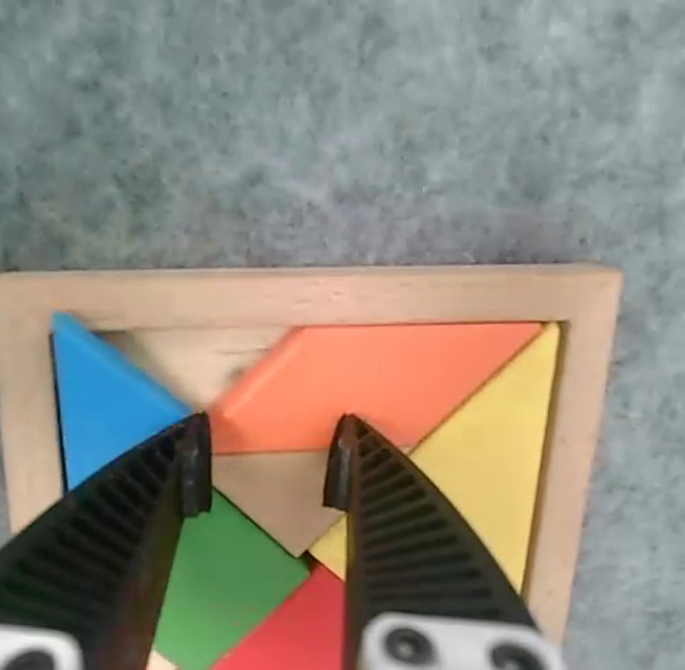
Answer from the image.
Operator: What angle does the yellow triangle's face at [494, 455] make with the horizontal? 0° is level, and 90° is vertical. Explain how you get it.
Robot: Normal (right, down, forward): x=0.24, y=0.27, z=-0.93
Up: x=0.25, y=0.28, z=-0.93
Result: 1°.
